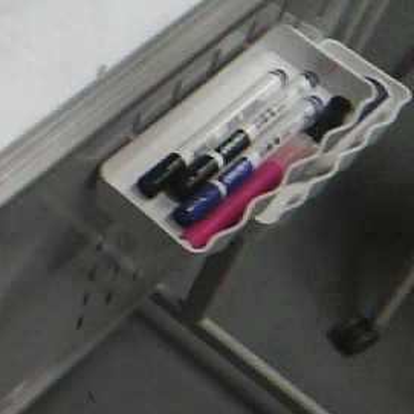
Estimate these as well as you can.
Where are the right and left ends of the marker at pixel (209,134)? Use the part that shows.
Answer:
(284,71) and (141,192)
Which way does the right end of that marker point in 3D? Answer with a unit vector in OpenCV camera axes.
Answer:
x=0.57, y=-0.53, z=0.62
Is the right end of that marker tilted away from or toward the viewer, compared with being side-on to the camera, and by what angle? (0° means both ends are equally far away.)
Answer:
Away from the viewer by 42°
